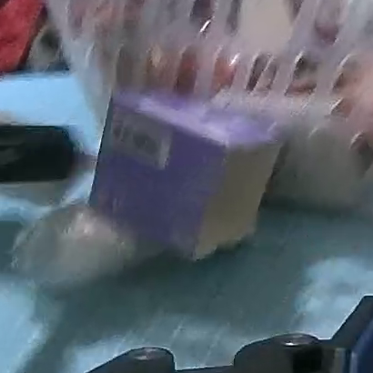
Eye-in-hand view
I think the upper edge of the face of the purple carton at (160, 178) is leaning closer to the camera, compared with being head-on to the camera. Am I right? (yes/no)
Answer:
Yes
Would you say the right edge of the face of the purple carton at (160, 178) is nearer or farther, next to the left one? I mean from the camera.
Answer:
Nearer
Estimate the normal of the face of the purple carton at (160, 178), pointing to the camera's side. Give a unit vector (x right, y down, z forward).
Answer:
[-0.56, 0.14, -0.81]
